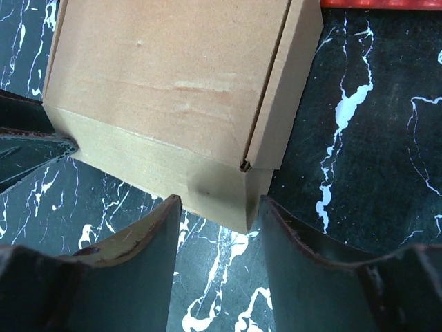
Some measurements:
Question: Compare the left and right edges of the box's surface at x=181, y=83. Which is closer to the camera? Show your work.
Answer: Normal (right, down, forward): (-0.47, -0.06, -0.88)
Result: The right edge.

